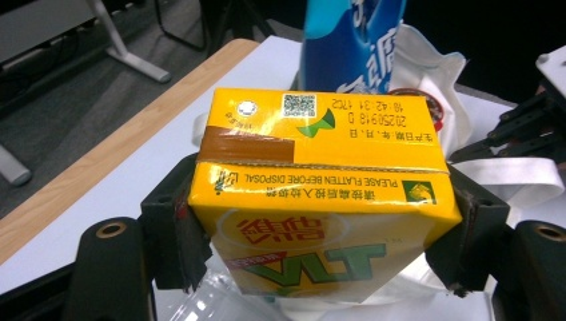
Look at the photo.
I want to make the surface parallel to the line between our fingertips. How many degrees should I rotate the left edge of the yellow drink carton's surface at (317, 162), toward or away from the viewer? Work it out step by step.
Normal (right, down, forward): (0.00, -0.49, -0.87)
Line between the fingertips: (1.00, 0.00, 0.00)
Result: 0°
